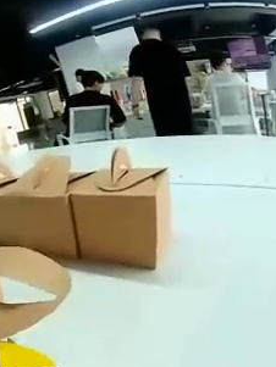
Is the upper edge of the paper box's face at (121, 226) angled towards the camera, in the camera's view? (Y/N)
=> Y
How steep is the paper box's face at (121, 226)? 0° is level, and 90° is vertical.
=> 89°
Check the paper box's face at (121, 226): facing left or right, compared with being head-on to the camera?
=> Left
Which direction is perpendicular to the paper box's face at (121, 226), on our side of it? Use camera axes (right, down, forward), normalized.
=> (-0.23, 0.32, -0.92)
